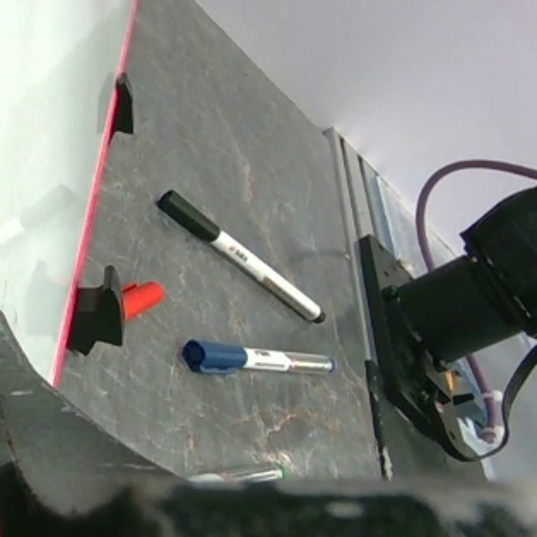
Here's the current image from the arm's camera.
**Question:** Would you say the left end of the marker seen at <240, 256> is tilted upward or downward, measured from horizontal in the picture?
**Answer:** Up

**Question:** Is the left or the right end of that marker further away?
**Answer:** Right

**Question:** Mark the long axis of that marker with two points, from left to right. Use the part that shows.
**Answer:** <161, 196> and <324, 320>

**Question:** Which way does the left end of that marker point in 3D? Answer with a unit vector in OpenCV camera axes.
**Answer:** (-0.60, -0.50, -0.63)

